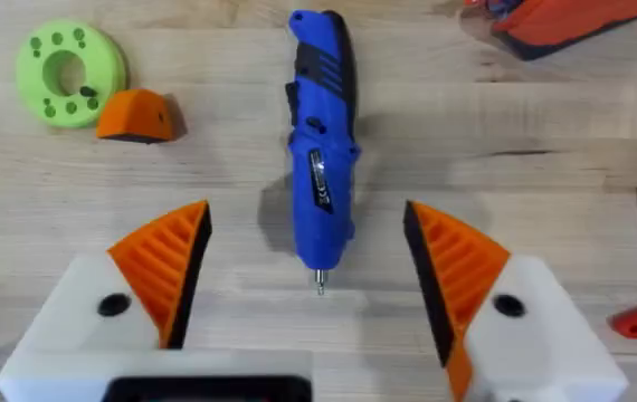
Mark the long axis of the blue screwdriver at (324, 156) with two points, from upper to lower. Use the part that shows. (327, 10) and (322, 294)
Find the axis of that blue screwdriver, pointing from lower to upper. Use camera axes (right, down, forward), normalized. (0.02, -1.00, -0.05)
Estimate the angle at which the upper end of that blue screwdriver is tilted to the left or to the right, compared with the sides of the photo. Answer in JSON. {"direction": "right", "degrees": 1}
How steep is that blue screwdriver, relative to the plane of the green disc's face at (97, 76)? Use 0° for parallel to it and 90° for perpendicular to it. 3°
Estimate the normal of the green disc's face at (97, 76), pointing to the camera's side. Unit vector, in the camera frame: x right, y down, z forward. (-0.05, 0.10, -0.99)
